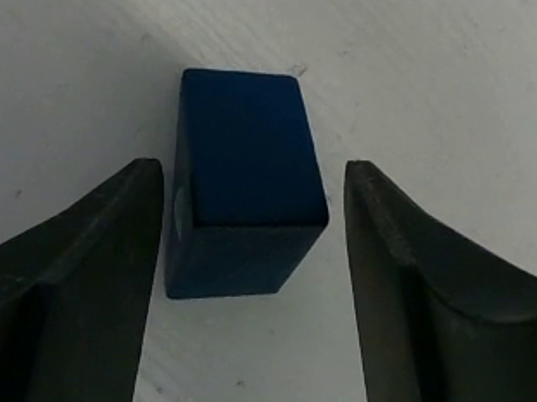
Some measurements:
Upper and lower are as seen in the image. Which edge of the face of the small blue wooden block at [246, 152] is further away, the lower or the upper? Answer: The upper edge.
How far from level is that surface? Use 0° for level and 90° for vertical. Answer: 41°.
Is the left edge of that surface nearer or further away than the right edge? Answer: Nearer.
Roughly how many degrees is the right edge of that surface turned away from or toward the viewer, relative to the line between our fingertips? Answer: Away from the viewer by 15°.
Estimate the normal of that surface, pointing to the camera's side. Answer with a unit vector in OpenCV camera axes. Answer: (0.25, -0.43, -0.87)
